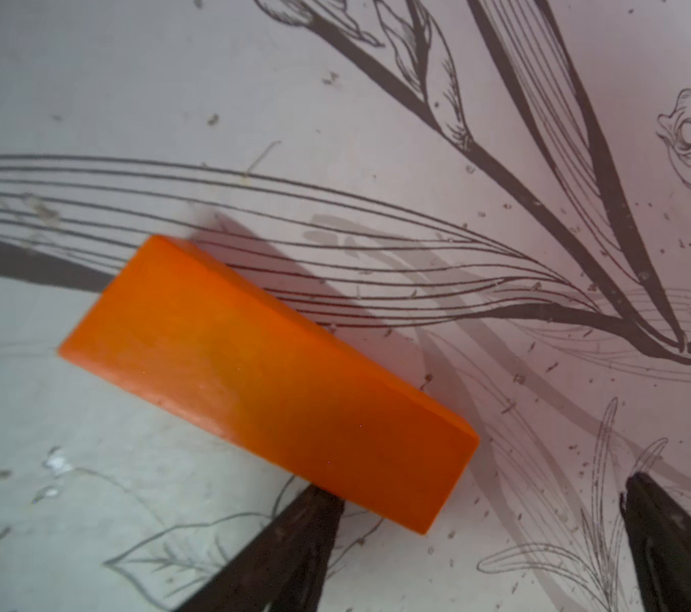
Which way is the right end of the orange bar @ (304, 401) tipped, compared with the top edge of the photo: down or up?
down
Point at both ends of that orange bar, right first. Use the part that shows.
(461, 484) and (94, 290)
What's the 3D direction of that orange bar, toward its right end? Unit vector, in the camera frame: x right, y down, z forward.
x=0.84, y=0.54, z=-0.01
